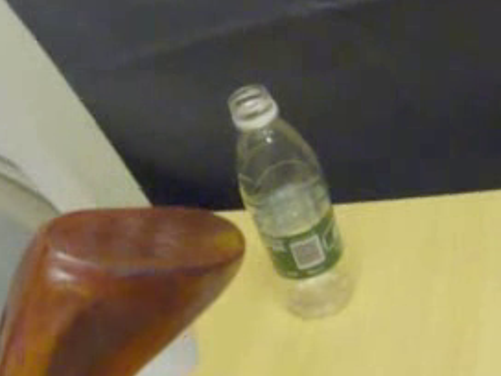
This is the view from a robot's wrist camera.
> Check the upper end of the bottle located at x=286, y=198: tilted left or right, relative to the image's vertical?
left
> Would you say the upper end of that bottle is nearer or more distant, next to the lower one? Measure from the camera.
nearer
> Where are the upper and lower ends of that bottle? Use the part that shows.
x=242, y=86 and x=323, y=312
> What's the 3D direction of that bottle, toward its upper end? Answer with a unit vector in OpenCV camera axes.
[-0.31, -0.85, -0.42]
